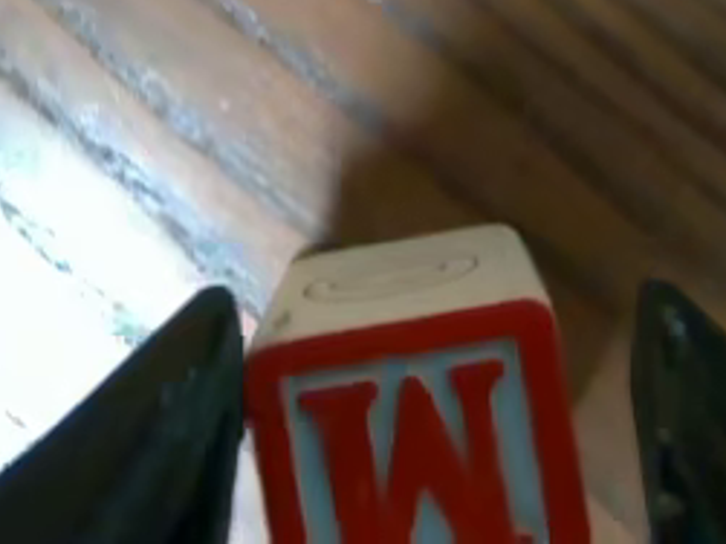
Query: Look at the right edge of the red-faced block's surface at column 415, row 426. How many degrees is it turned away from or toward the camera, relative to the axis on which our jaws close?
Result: 4 deg away
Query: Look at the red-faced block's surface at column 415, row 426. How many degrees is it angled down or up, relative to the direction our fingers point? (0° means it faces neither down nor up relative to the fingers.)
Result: 24 deg up
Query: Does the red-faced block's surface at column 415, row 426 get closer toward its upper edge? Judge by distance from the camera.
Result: Yes
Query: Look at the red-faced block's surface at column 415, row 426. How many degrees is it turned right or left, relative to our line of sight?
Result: 3 deg right
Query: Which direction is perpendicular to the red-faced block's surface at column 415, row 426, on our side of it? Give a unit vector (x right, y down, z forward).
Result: [0.00, 0.26, -0.96]
